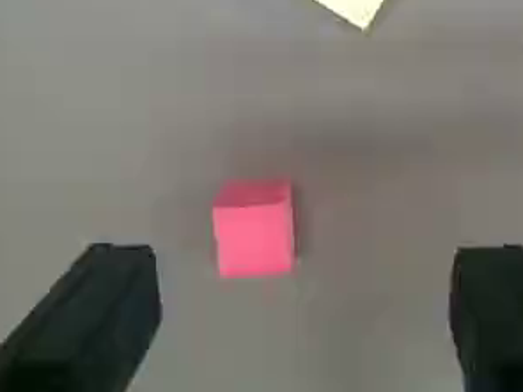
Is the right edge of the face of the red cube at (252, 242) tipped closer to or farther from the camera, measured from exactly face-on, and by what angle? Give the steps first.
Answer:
Normal (right, down, forward): x=-0.09, y=0.40, z=-0.91
Result: Closer by 7°
